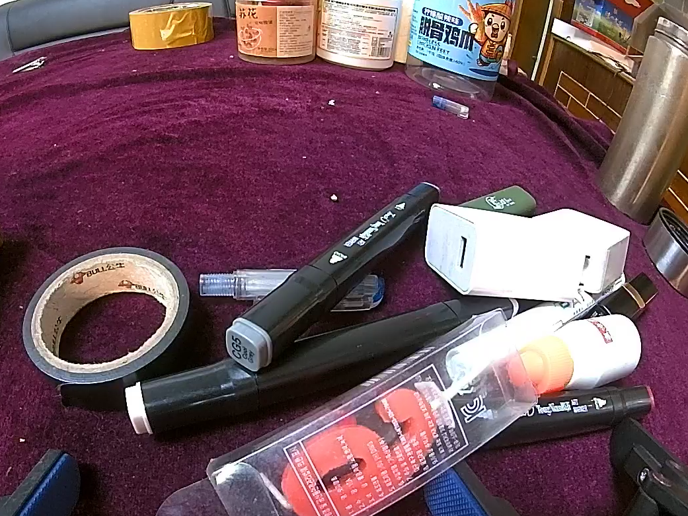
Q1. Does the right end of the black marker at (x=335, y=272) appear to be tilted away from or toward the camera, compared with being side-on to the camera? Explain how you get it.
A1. Ends: right (x=438, y=189); left (x=230, y=356)
Axis, left to right (right, down, forward): x=0.52, y=-0.41, z=0.75
Result: Away

